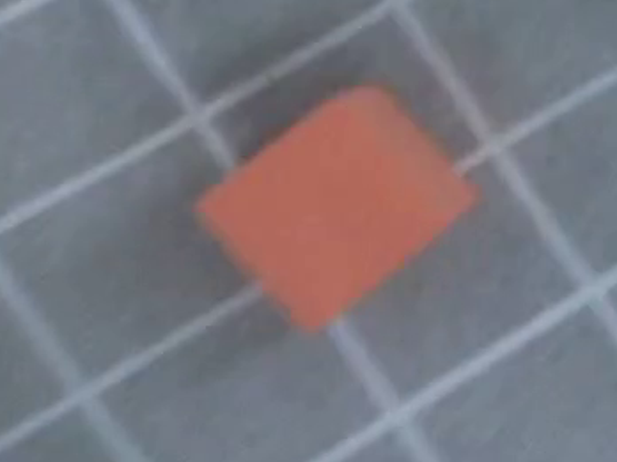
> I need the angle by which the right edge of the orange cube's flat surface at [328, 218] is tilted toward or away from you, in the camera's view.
15° toward.
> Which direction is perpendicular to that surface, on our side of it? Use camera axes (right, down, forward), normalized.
[-0.26, 0.18, -0.95]
